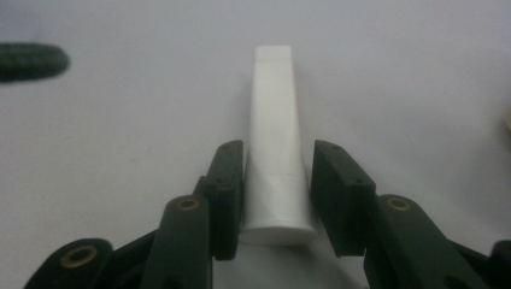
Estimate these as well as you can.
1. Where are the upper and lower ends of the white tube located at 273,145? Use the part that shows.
272,46 and 275,245
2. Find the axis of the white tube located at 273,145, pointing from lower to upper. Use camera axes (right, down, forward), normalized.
x=0.03, y=-0.83, z=0.56
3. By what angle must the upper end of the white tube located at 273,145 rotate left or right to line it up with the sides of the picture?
Turn it right by 1°.
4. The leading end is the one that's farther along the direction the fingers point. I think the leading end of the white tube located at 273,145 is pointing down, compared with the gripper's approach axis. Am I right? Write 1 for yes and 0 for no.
0
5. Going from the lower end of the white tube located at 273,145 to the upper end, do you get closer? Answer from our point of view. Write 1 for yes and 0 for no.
0
